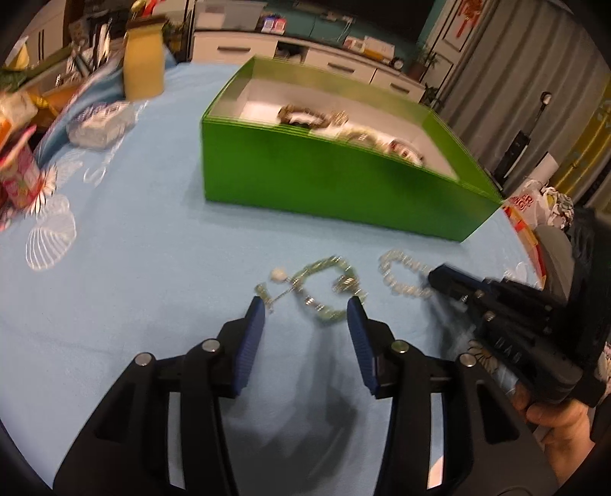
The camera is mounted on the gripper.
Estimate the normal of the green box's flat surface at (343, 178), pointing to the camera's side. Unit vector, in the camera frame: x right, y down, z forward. [0.03, 0.85, -0.52]
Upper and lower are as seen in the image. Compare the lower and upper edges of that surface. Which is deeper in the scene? Lower.
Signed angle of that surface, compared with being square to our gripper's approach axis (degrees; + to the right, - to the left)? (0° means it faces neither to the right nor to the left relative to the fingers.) 2
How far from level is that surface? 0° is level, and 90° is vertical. 89°.
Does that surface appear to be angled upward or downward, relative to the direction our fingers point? Down.
